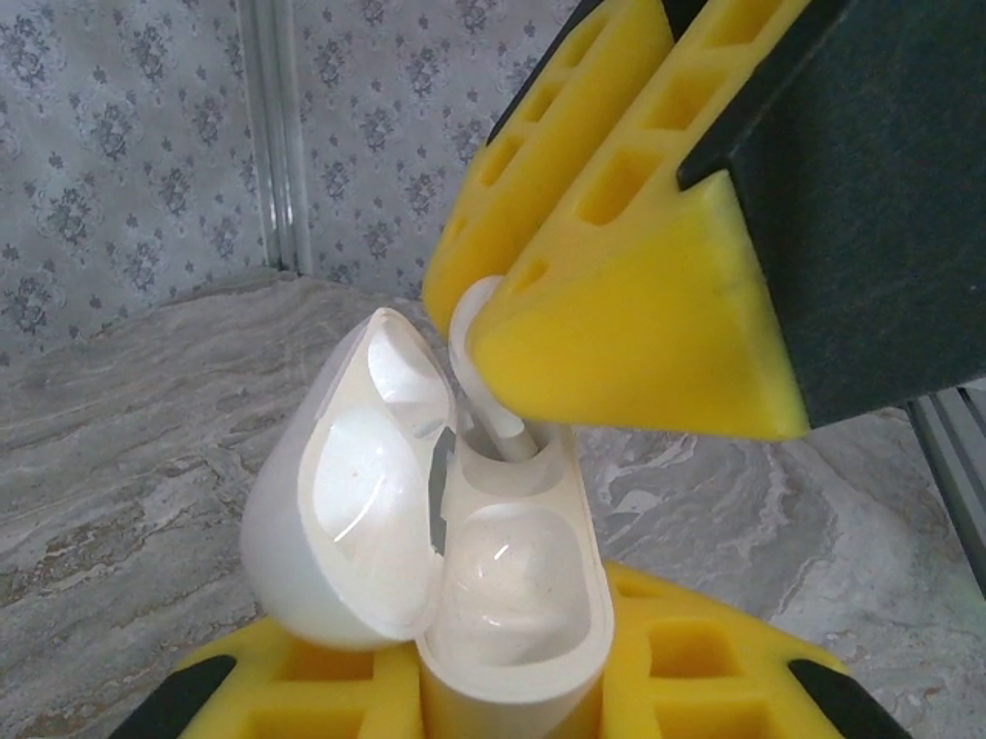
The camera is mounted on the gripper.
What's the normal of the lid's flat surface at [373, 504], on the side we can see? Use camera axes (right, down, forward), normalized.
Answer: (0.77, -0.58, -0.27)
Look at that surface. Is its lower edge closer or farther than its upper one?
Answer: Closer
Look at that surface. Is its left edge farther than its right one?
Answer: No
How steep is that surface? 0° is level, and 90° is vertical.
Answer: 46°
